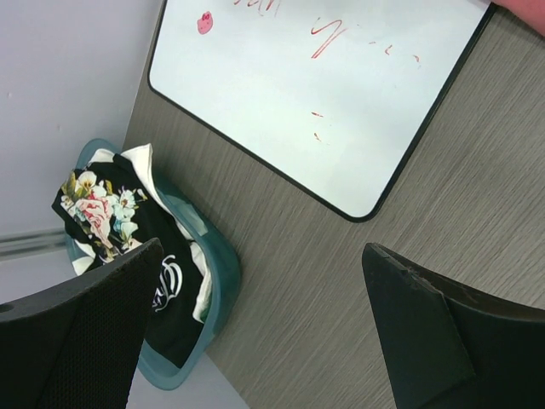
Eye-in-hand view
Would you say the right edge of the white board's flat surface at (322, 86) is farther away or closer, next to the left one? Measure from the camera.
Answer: closer
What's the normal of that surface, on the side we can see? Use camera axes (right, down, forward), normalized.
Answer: [-0.59, 0.09, -0.80]
